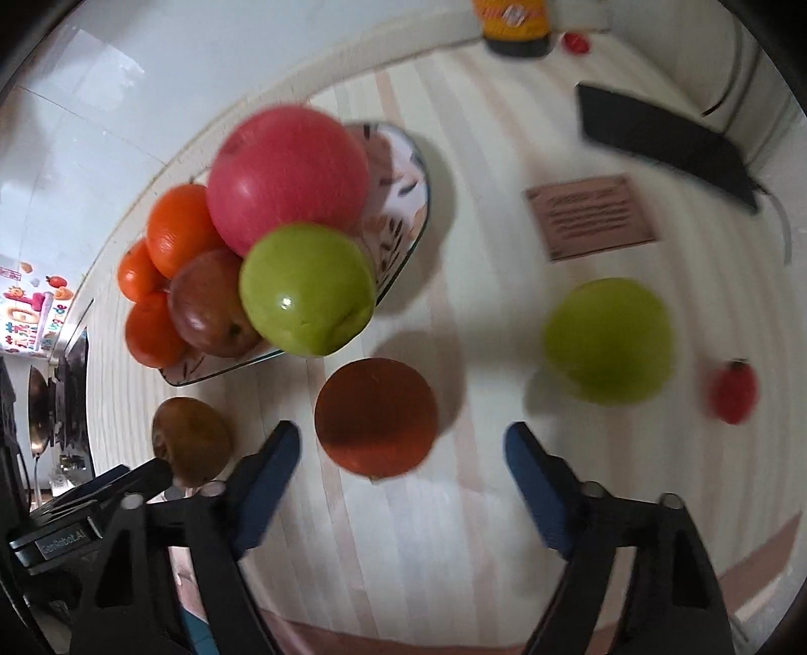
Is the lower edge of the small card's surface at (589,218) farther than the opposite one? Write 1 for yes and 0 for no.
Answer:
0
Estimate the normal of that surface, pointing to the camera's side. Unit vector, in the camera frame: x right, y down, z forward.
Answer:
x=-0.33, y=-0.19, z=-0.92
